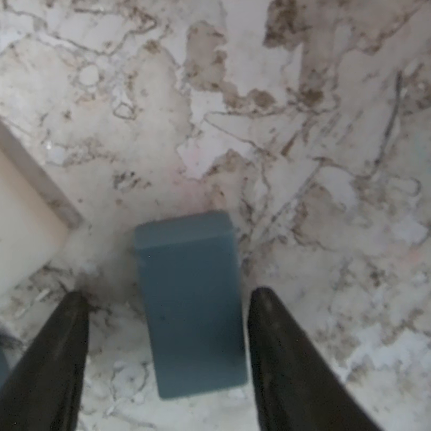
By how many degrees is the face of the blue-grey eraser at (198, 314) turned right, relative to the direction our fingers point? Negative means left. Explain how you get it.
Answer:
Normal (right, down, forward): x=0.18, y=0.46, z=-0.87
Fingers: x=-0.12, y=-0.67, z=0.74
Result: 3
